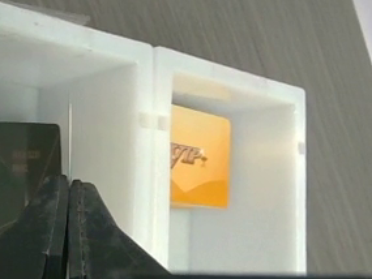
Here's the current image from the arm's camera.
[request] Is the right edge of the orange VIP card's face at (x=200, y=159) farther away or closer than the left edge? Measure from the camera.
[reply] Farther away
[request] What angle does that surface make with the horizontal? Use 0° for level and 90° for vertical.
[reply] 2°
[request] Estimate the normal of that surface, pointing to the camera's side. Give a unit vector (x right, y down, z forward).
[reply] (0.72, -0.06, -0.69)
